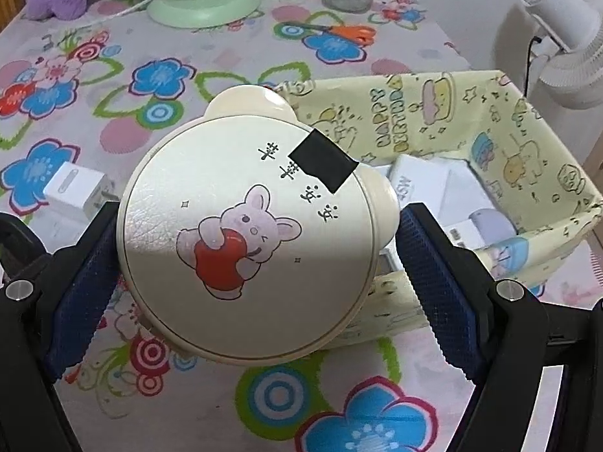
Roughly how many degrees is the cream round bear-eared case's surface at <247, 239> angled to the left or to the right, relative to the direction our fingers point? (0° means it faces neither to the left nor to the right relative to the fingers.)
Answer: 9° to the right
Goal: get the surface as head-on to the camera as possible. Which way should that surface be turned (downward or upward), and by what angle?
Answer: turn it 8° downward
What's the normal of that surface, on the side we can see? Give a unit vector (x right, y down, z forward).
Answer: (0.21, -0.17, -0.96)
